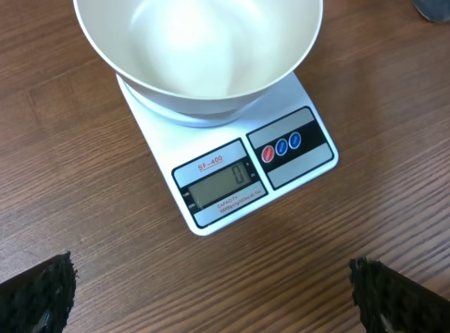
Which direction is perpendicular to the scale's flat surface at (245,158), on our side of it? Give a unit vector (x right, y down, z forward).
[0.16, -0.14, -0.98]
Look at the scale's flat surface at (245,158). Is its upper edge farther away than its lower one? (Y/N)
Y
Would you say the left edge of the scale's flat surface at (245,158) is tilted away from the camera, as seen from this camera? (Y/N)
N
